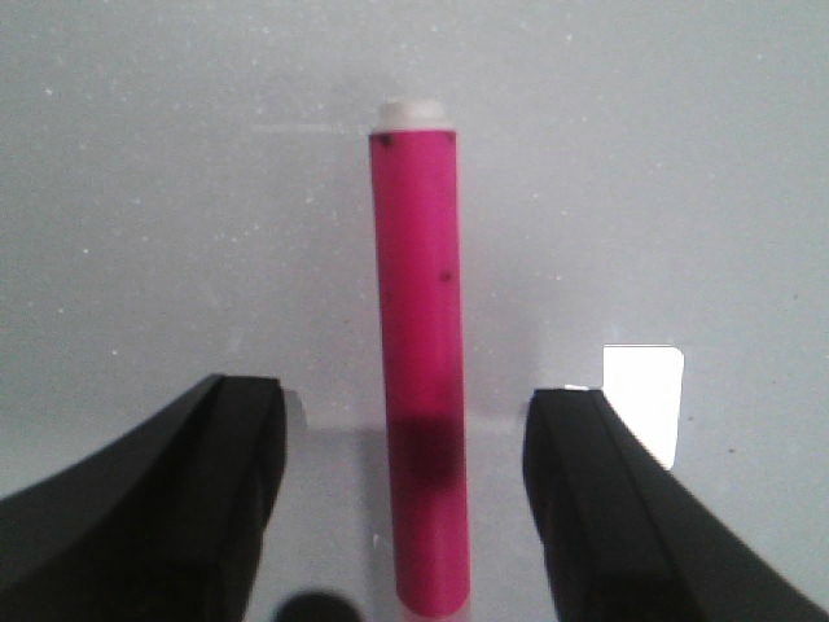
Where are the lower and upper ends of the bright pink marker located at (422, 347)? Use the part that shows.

(437, 617) and (409, 101)

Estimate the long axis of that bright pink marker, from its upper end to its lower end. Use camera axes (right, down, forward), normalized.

x=0.05, y=0.97, z=0.23

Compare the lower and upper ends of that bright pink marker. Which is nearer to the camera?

The upper end

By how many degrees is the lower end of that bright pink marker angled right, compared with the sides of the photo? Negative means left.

3

